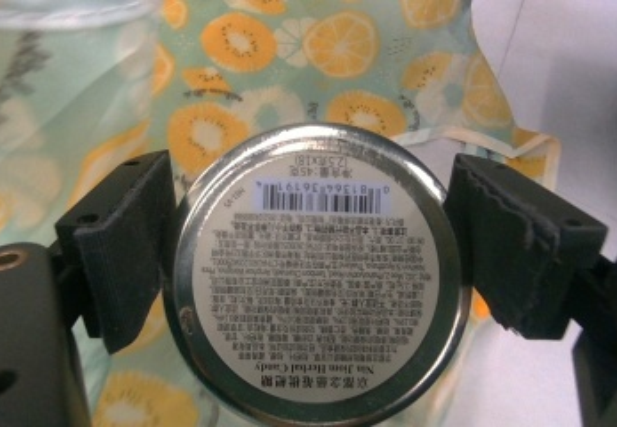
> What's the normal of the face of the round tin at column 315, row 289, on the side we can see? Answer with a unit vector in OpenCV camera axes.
(0.12, -0.08, -0.99)
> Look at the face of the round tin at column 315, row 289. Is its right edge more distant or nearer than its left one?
more distant
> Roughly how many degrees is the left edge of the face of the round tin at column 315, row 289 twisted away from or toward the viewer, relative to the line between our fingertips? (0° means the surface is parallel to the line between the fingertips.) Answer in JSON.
{"direction": "toward", "degrees": 3}
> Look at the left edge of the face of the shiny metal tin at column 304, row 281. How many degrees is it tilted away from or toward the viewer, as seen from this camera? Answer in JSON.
{"direction": "toward", "degrees": 6}
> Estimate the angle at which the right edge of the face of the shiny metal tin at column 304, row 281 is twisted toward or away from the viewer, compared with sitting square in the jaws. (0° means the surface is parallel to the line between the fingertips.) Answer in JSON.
{"direction": "away", "degrees": 3}
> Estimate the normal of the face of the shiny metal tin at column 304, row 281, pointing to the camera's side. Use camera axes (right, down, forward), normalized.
(0.12, -0.08, -0.99)
